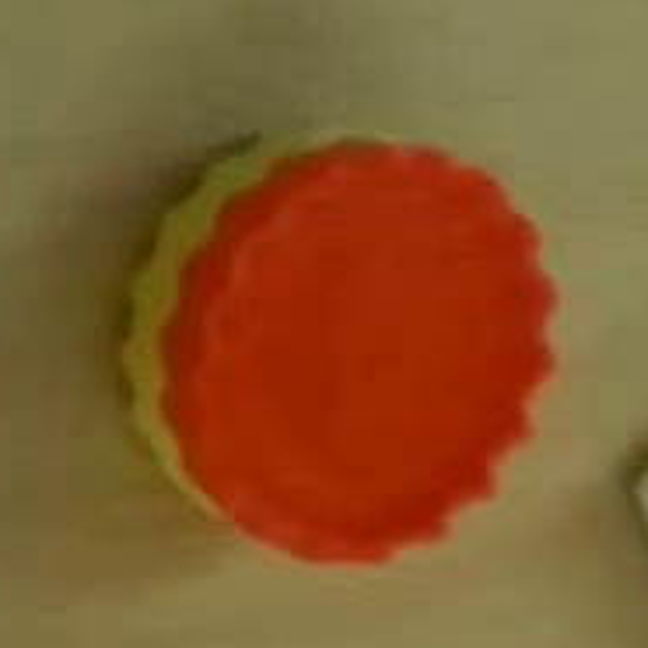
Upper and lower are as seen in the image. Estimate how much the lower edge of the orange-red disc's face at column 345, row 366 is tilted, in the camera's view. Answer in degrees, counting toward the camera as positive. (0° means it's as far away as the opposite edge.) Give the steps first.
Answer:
Normal (right, down, forward): [0.54, 0.25, -0.81]
Result: -18
